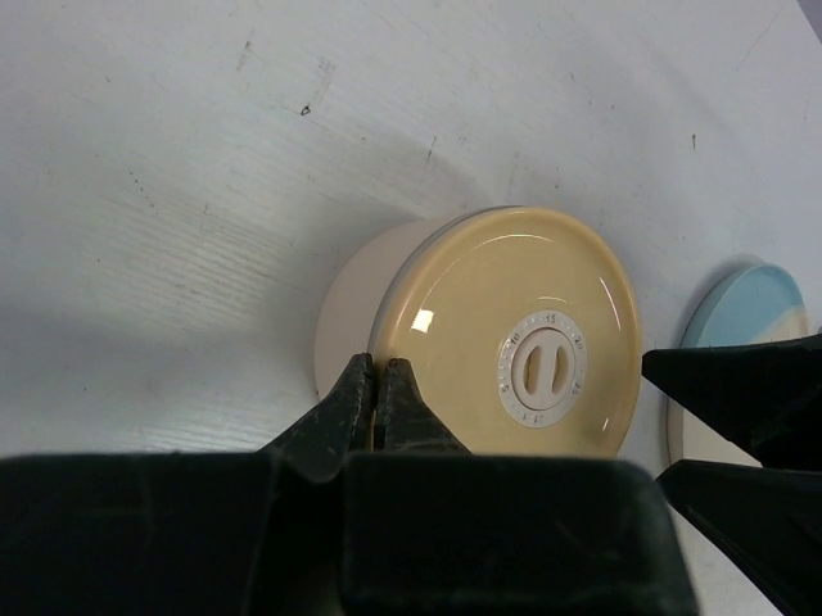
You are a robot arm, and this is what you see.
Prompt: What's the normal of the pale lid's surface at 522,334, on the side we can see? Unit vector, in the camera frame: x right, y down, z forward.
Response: x=0.50, y=0.10, z=-0.86

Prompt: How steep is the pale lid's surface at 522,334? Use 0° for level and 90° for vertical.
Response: 3 degrees

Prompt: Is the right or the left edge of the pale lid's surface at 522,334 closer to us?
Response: the left edge

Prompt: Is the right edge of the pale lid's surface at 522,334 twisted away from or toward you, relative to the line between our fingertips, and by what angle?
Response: 29 degrees away from me

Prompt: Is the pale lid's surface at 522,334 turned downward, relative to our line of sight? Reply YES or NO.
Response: YES

